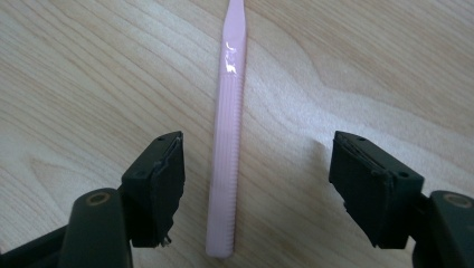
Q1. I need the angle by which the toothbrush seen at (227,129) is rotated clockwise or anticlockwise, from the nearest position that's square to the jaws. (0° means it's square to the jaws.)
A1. 5 degrees clockwise

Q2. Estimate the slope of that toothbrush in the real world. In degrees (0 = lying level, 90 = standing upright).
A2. 3 degrees

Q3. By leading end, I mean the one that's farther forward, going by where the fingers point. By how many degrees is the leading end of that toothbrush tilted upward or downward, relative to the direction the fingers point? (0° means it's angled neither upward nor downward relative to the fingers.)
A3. 70 degrees upward

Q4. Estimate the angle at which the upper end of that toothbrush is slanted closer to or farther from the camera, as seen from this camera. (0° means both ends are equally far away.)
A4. 4 degrees farther from the camera

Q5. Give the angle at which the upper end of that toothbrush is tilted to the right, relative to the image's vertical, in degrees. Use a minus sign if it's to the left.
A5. 5

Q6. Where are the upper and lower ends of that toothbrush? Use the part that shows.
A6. (238,0) and (217,257)

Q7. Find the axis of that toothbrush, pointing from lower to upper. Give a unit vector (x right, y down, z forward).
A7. x=0.08, y=-1.00, z=0.04

